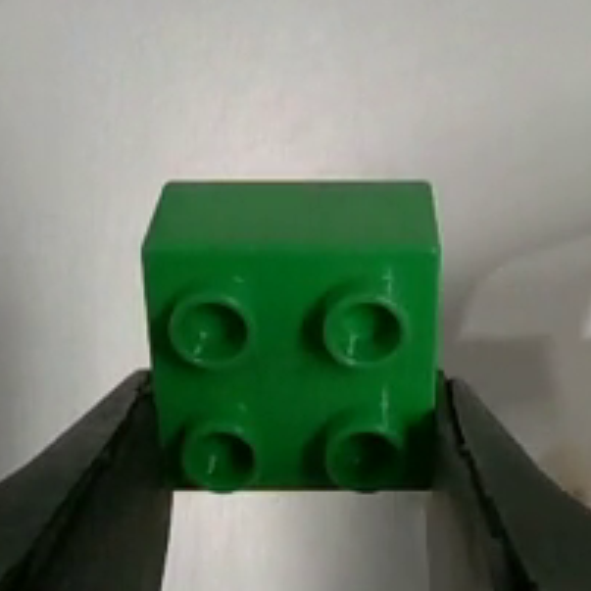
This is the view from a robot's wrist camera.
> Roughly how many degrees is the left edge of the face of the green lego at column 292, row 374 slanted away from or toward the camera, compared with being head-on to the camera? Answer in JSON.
{"direction": "away", "degrees": 3}
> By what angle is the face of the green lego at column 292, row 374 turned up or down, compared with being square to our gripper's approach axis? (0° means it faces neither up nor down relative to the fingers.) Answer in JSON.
{"direction": "up", "degrees": 30}
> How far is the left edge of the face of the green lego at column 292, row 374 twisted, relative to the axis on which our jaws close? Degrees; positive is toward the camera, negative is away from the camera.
0
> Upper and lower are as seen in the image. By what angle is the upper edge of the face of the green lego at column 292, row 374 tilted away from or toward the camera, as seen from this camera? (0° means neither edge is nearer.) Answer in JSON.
{"direction": "toward", "degrees": 26}
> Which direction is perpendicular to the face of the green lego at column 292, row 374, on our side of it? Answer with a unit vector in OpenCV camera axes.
(-0.05, 0.37, -0.93)
